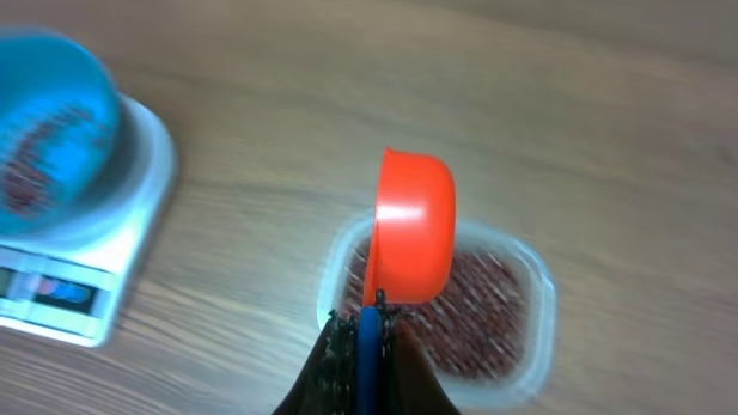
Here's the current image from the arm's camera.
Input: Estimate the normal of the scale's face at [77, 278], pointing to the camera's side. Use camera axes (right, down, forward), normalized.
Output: [-0.07, -0.20, -0.98]
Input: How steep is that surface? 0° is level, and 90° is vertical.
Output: 7°
